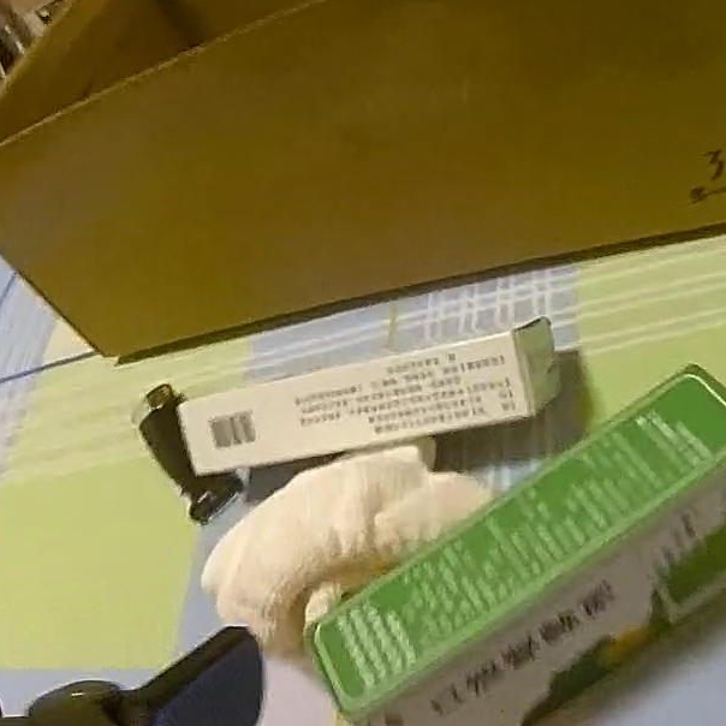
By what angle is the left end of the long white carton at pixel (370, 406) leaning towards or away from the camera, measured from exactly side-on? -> Away from the camera by 29 deg
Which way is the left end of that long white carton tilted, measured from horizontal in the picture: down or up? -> Down
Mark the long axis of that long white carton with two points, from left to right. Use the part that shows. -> (183, 448) and (559, 365)
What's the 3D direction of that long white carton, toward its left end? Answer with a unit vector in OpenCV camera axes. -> (-0.87, 0.21, 0.46)
